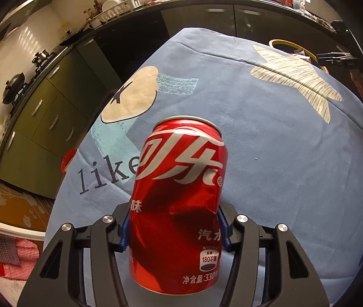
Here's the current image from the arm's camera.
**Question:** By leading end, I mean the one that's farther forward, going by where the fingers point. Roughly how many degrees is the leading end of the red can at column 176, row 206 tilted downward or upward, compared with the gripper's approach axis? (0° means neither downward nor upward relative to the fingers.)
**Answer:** 62° up

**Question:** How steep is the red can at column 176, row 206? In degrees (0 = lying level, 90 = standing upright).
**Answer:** 10°

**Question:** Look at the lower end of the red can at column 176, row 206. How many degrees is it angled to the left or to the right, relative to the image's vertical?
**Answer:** 4° left

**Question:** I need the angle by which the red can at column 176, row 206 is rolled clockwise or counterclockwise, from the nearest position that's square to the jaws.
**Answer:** 4° CW

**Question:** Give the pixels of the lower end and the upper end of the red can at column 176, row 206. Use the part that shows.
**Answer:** column 170, row 294 and column 181, row 115

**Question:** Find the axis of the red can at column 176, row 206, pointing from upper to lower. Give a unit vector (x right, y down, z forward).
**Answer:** [-0.04, 0.97, -0.23]

